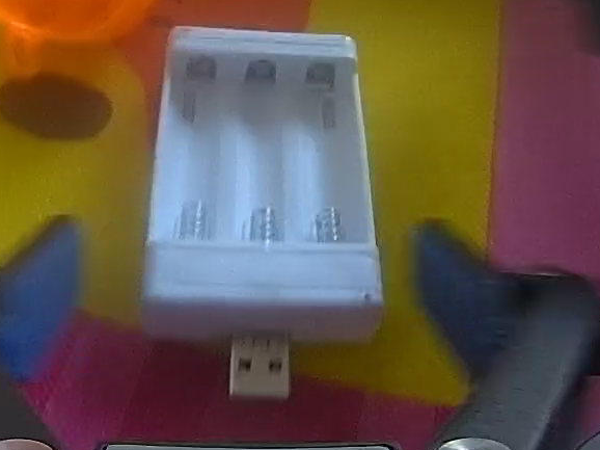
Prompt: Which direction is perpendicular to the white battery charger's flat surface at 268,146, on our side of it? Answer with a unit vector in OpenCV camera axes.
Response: (0.11, -0.61, -0.78)

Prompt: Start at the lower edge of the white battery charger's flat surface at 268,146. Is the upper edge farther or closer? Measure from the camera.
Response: Farther

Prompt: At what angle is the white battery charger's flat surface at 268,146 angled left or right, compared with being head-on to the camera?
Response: Right by 6 degrees

